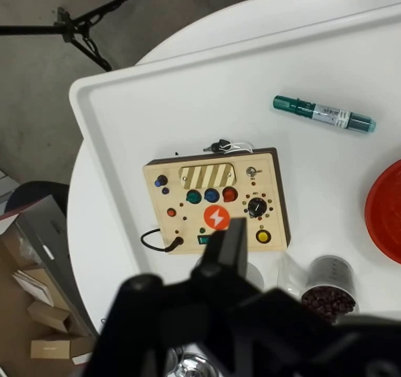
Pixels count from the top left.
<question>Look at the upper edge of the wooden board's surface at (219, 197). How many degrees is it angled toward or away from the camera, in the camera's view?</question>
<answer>Toward by 25°</answer>
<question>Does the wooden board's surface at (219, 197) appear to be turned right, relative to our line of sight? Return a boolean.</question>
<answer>False</answer>
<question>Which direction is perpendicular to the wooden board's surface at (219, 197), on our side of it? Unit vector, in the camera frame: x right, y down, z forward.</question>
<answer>[-0.37, 0.38, -0.85]</answer>
